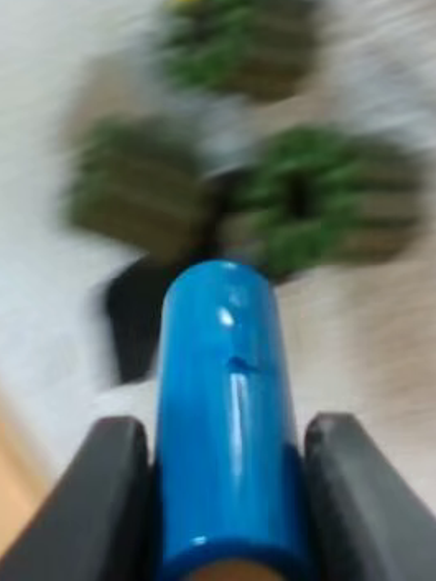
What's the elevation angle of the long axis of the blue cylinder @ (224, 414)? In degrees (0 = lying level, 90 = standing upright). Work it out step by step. Ends: lower (231, 580); upper (217, 260)
Axis, upper to lower (right, down, forward): (0.02, 0.49, -0.87)
Up: (-0.69, 0.02, -0.72)
Result: 39°
